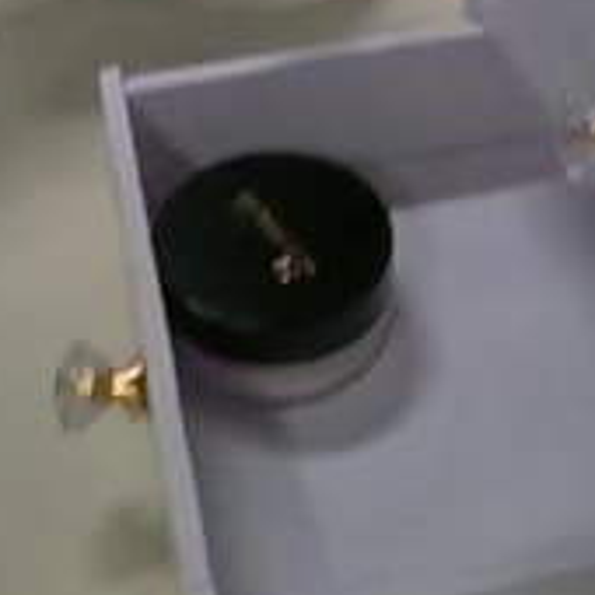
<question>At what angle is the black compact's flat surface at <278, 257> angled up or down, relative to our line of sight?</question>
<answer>39° up</answer>
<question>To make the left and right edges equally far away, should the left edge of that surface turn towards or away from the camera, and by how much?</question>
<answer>turn it 1° towards the camera</answer>
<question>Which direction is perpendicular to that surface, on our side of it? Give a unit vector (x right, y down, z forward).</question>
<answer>(-0.01, -0.61, -0.79)</answer>
